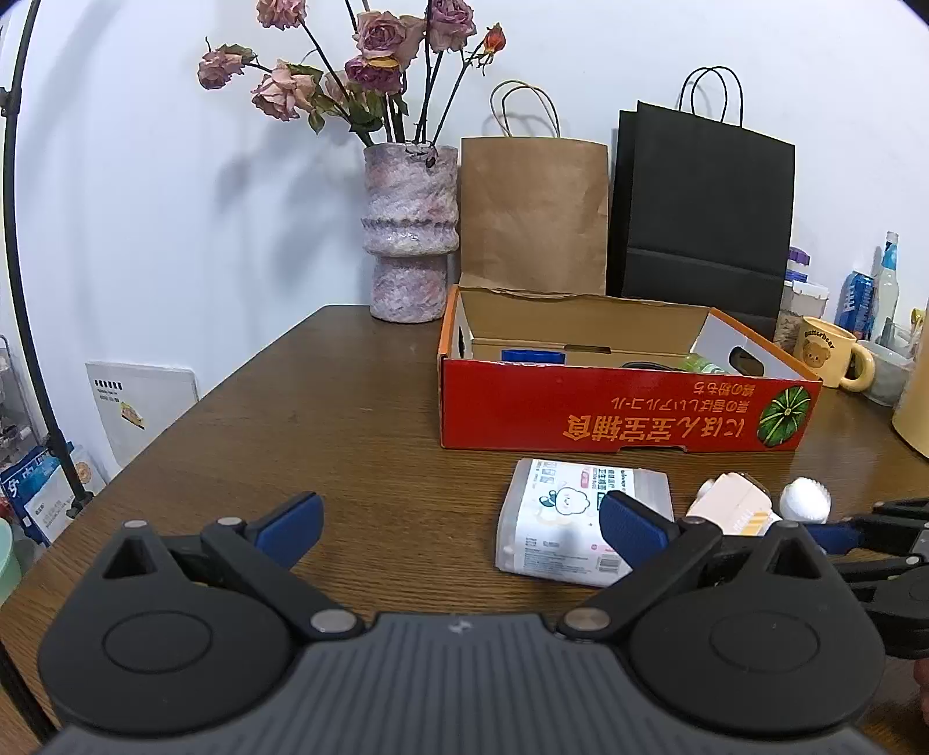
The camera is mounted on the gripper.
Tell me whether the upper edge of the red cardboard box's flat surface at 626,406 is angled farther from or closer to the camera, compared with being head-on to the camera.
Closer.
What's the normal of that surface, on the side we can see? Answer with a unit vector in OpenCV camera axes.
x=-0.02, y=0.46, z=-0.89
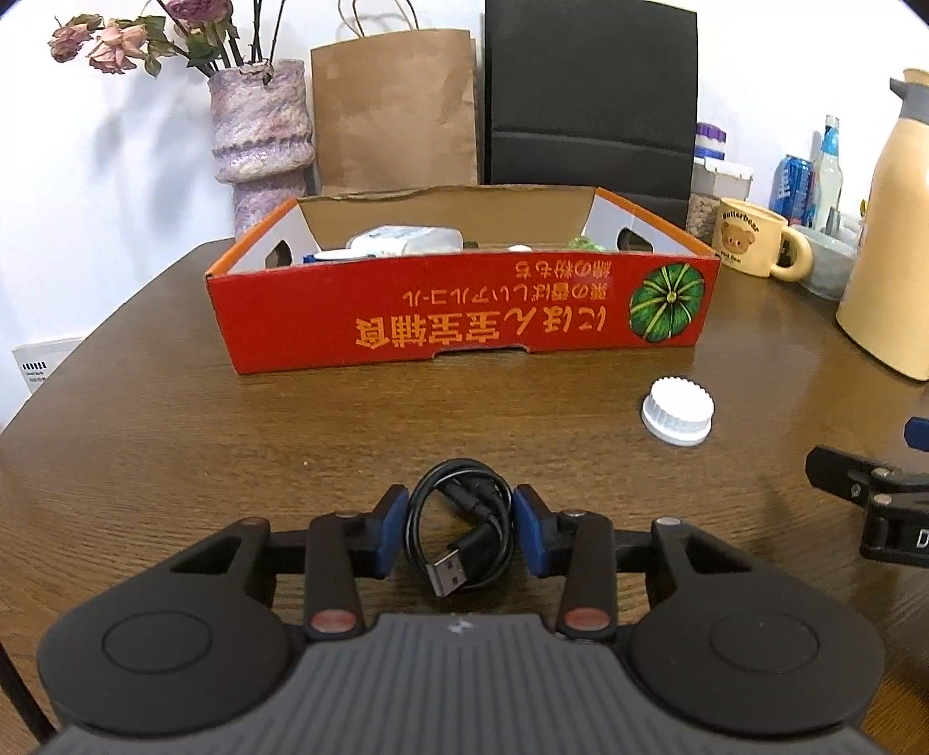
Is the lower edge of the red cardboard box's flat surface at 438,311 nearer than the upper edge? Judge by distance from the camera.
No.
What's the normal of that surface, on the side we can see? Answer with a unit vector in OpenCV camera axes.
x=0.12, y=0.61, z=-0.78
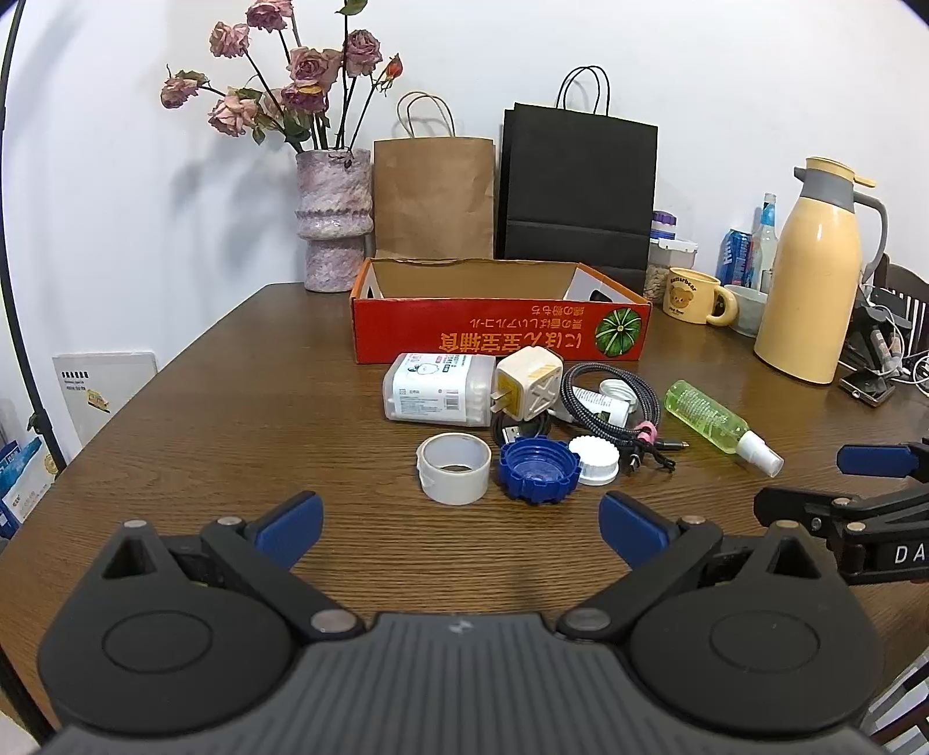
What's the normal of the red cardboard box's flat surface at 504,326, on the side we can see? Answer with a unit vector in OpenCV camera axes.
x=0.14, y=0.48, z=-0.87
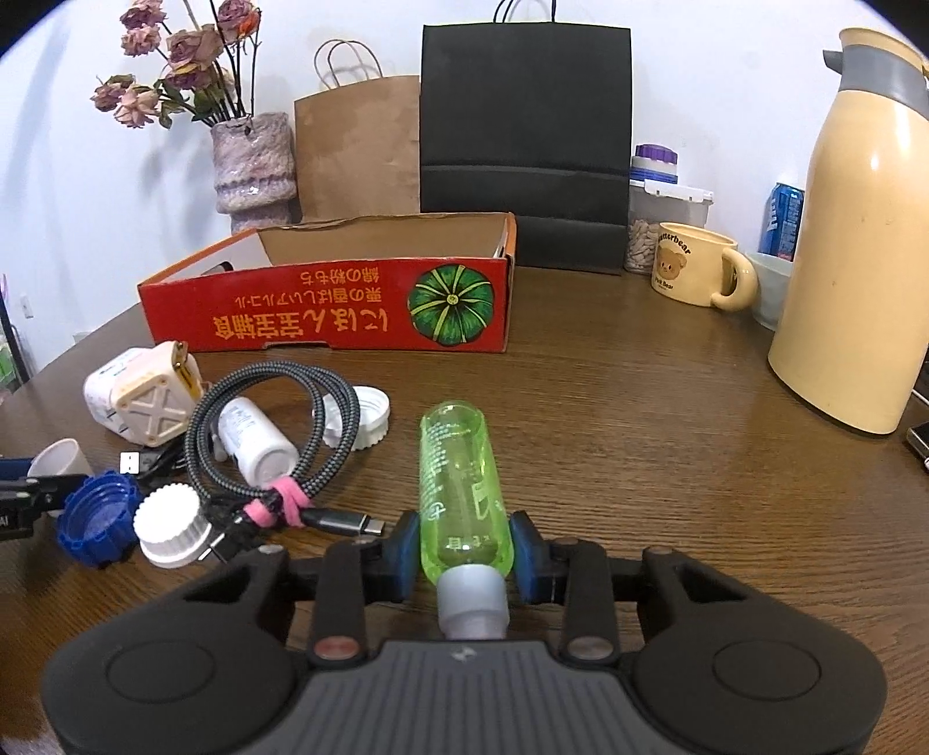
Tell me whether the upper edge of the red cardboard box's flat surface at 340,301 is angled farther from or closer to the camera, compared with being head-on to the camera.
Closer.
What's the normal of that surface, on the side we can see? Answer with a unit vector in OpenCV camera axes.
x=-0.10, y=0.53, z=-0.84
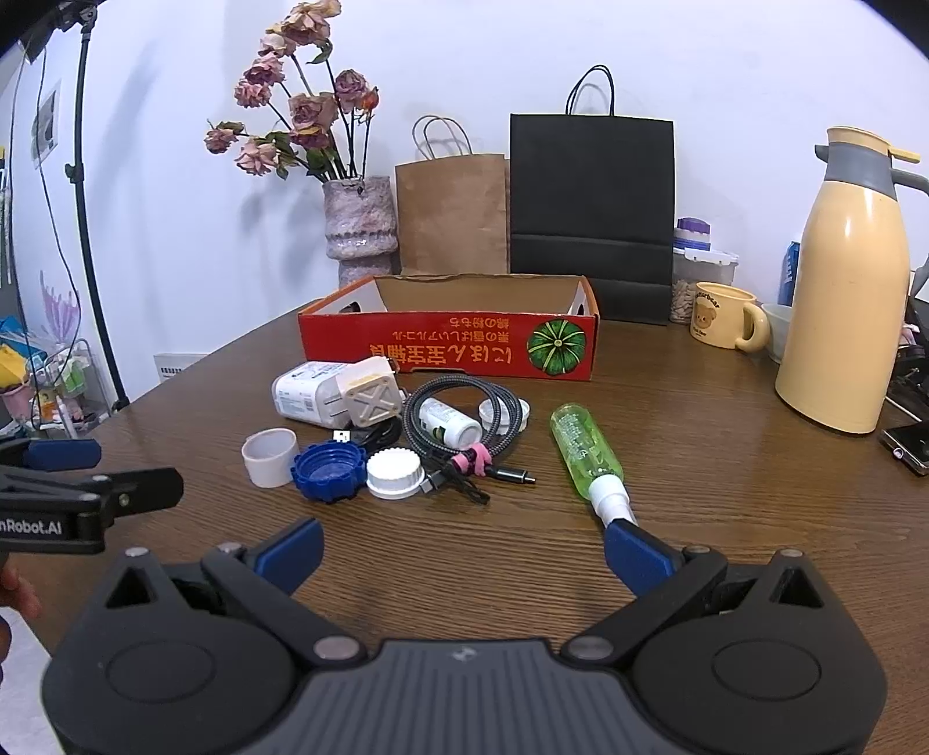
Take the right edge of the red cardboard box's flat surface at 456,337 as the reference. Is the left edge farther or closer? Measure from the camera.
Farther.
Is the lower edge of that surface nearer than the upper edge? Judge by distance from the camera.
No.
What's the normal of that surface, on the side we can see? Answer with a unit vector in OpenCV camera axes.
x=-0.19, y=0.43, z=-0.88
